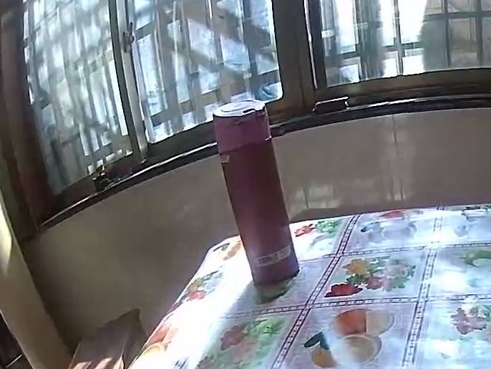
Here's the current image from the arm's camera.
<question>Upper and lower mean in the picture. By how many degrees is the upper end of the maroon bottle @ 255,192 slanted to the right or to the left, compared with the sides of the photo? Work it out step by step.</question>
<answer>Ends: upper 238,100; lower 278,284
Result: 12° left.</answer>
